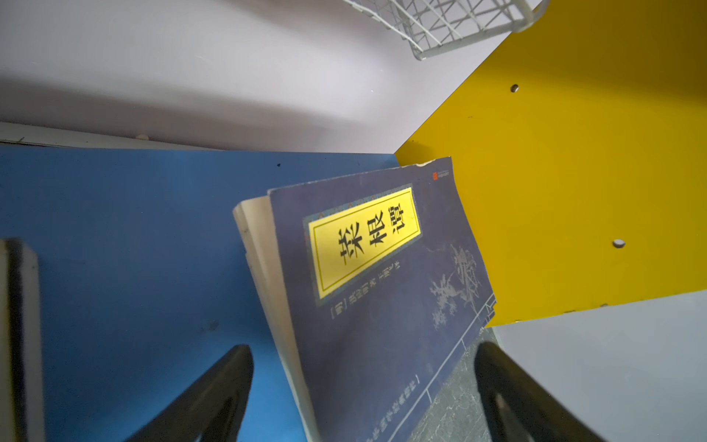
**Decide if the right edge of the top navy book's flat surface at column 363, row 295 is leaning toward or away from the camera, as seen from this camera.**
away from the camera

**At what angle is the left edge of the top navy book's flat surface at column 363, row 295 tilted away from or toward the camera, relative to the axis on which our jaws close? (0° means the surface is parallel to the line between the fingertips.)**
42 deg toward the camera

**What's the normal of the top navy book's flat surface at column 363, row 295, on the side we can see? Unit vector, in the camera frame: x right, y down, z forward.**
x=0.66, y=-0.20, z=-0.72

